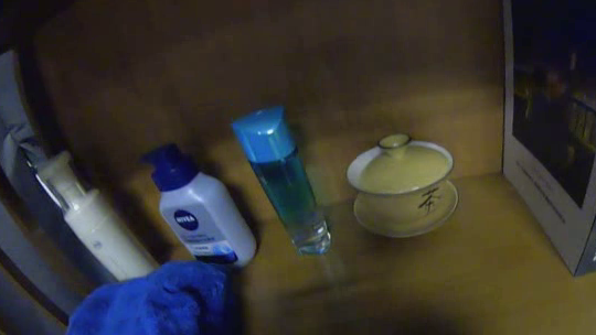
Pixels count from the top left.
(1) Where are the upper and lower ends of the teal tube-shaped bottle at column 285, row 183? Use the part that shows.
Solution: column 256, row 111 and column 319, row 254
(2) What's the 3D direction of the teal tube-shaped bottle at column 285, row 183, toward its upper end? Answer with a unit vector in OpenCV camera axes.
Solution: x=-0.29, y=-0.80, z=-0.52
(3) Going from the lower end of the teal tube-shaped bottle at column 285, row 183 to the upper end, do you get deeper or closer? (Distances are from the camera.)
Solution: closer
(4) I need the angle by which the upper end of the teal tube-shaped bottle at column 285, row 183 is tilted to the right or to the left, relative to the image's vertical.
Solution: to the left by 24°
